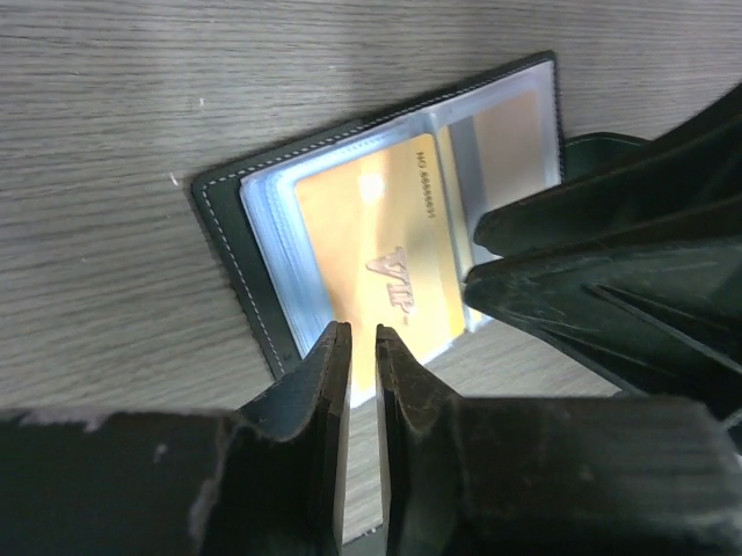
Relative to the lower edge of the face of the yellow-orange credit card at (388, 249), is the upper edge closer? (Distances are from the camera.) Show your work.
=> Normal (right, down, forward): [0.50, 0.29, -0.82]
Result: Yep.
